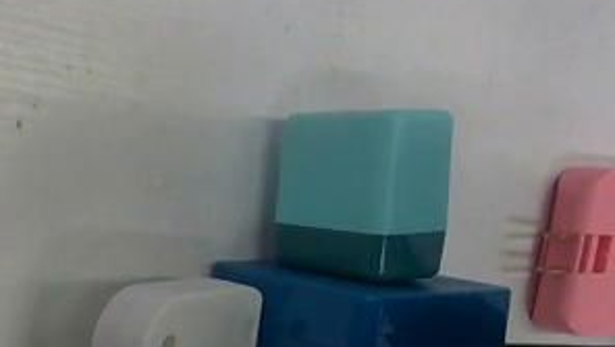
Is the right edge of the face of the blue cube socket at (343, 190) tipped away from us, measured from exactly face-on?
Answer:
Nope
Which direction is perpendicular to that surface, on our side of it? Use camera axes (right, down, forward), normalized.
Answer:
[-0.63, -0.09, -0.77]
